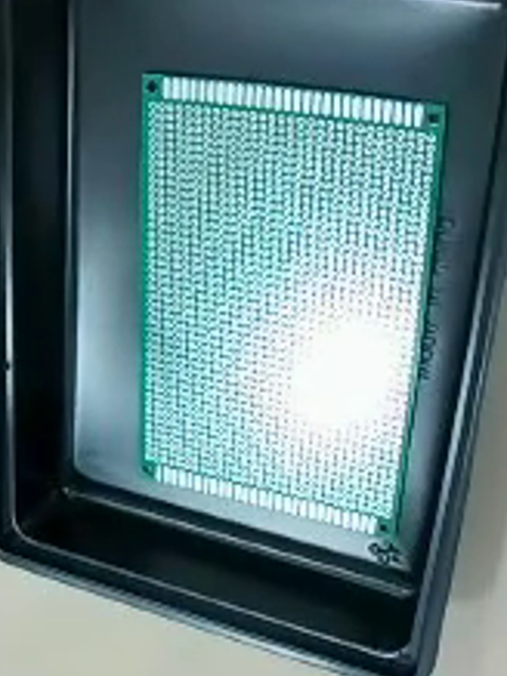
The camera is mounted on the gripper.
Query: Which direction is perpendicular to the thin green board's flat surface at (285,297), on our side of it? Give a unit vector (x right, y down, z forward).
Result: (-0.35, 0.33, -0.87)
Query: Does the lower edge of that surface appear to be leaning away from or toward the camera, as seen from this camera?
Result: Away.
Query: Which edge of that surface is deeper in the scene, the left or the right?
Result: Left.
